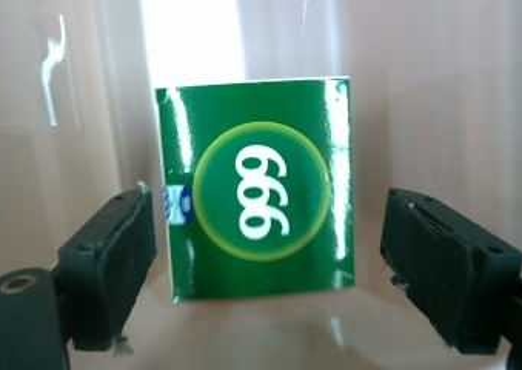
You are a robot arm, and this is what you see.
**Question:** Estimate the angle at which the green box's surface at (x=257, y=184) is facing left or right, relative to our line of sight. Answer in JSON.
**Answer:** {"direction": "right", "degrees": 6}

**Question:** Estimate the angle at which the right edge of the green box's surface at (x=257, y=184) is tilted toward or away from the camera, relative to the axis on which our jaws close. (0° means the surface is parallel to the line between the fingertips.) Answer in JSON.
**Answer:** {"direction": "away", "degrees": 2}

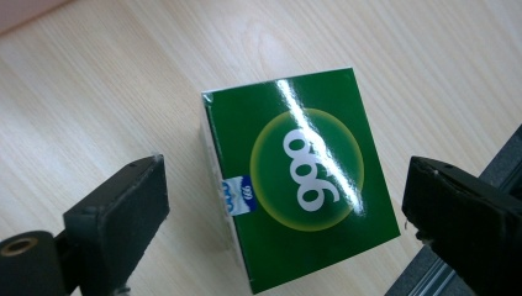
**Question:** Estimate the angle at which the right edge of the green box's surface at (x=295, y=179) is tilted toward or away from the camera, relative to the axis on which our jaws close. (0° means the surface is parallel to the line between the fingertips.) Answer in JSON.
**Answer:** {"direction": "away", "degrees": 11}

